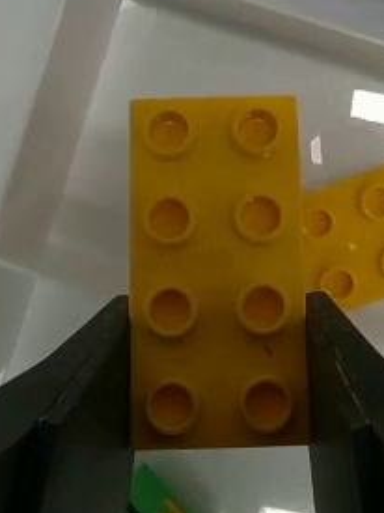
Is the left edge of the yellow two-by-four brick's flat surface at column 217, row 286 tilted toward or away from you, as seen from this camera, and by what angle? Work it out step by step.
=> Normal (right, down, forward): x=-0.05, y=-0.11, z=-0.99
Result: 1 degree away
